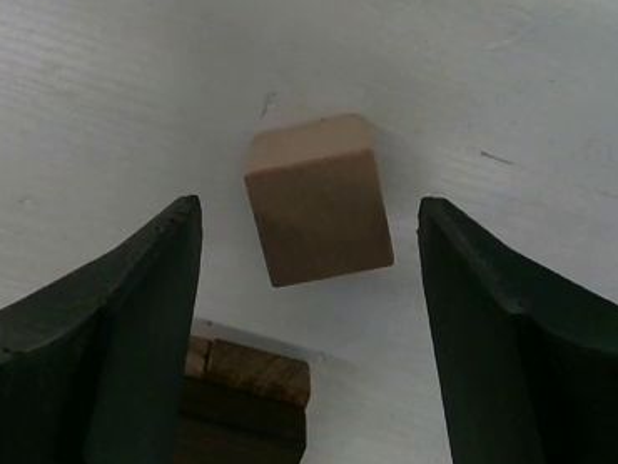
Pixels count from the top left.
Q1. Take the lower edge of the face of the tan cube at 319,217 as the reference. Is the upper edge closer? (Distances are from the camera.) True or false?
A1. True.

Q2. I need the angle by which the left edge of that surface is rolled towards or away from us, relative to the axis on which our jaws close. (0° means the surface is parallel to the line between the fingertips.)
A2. 1° towards us.

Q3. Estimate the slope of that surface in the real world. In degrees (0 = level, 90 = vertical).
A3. 3°.

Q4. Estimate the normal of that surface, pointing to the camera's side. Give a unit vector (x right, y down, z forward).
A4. (-0.01, 0.47, -0.88)

